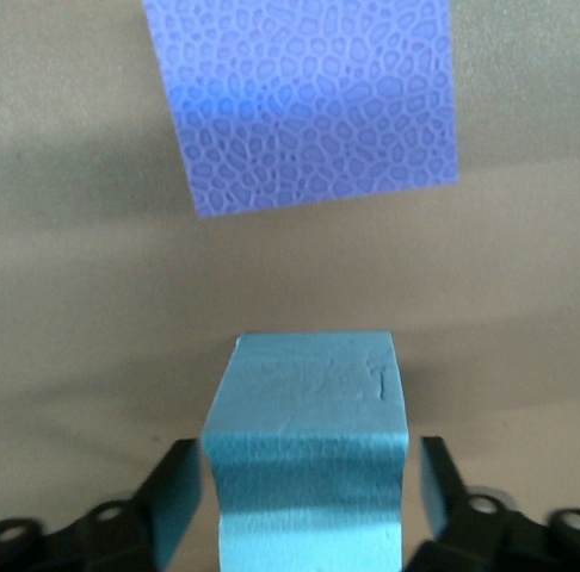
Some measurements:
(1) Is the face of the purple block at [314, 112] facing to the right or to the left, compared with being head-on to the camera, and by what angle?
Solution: 3 degrees left.
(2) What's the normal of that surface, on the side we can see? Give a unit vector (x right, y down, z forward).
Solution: x=-0.09, y=0.43, z=-0.90
